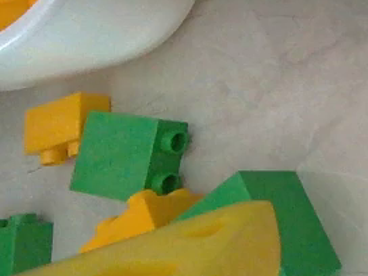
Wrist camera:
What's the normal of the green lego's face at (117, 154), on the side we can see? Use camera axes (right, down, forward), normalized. [-0.69, -0.08, -0.72]
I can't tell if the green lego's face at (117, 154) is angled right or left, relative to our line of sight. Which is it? Left
